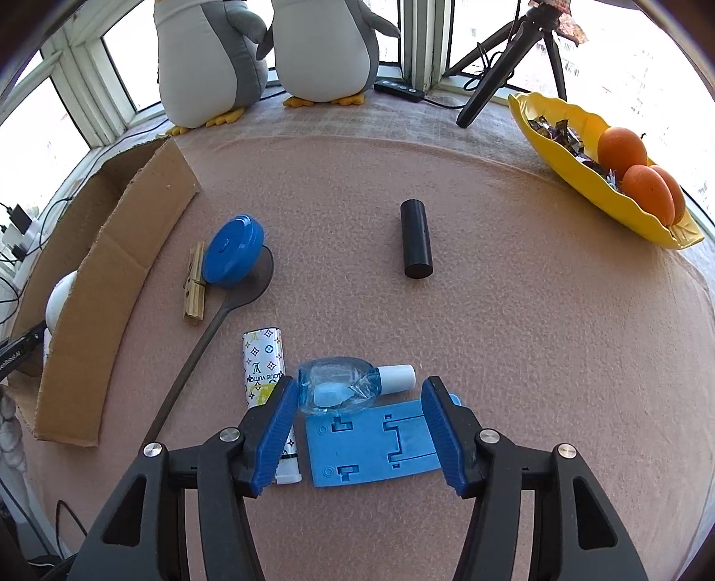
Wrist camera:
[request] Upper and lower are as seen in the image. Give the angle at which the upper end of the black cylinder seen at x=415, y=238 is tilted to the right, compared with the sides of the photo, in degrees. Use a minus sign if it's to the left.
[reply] -6
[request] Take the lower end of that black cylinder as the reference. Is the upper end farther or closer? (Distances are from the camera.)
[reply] farther
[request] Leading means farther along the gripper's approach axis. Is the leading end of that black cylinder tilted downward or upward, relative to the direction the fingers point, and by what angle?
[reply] upward by 53 degrees
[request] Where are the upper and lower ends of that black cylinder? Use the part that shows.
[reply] x=411, y=199 and x=419, y=278
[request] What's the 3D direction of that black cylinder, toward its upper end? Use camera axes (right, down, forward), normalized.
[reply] (0.03, -0.90, 0.44)
